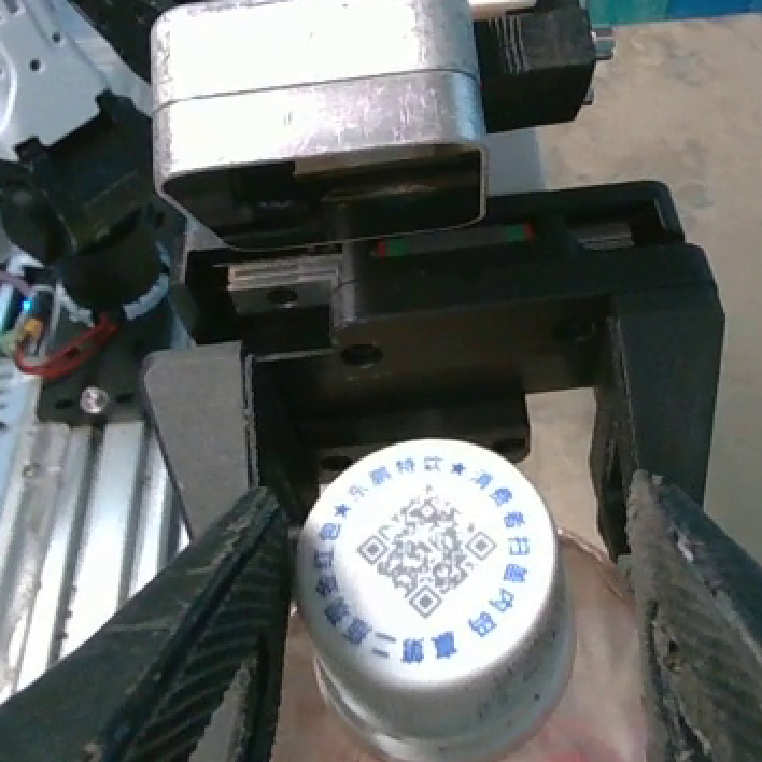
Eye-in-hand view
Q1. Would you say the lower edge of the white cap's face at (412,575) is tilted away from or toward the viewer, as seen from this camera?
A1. toward

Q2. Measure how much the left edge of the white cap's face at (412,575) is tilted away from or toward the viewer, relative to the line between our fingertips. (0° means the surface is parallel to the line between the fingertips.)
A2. 4° away

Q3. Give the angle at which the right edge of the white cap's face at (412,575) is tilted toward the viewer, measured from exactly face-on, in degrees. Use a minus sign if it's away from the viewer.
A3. 8

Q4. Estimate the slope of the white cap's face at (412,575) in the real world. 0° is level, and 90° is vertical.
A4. 5°

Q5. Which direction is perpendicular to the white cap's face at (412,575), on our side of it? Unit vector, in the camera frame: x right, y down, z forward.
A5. (-0.16, -0.51, -0.85)

